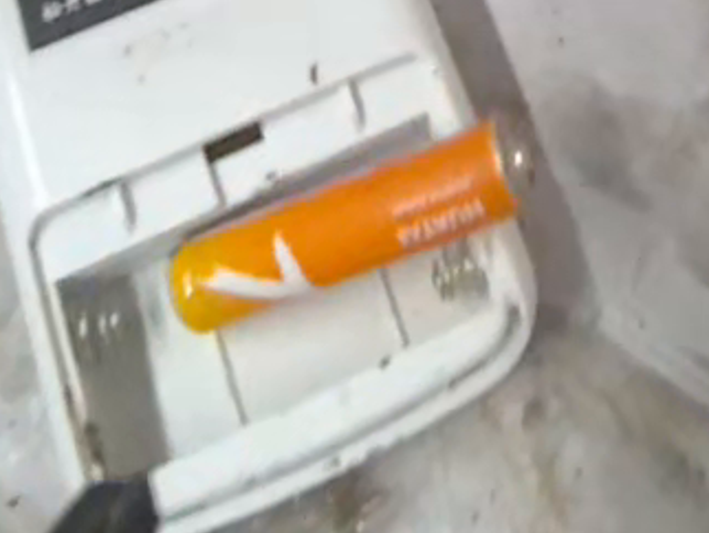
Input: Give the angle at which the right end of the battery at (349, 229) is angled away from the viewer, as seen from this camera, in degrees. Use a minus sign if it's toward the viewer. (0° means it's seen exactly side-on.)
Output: -16
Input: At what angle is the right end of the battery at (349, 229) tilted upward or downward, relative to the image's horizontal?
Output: Up by 21 deg.
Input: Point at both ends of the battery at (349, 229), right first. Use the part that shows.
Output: (518, 166) and (171, 296)
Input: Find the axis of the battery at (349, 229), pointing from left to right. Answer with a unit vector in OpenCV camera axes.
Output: (0.92, -0.29, -0.28)
